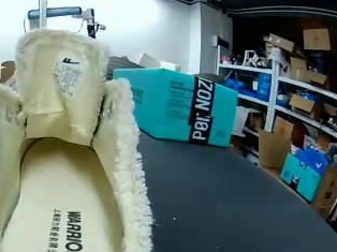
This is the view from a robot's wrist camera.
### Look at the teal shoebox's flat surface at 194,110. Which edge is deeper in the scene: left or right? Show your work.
Normal (right, down, forward): (0.47, 0.24, -0.85)
Result: right

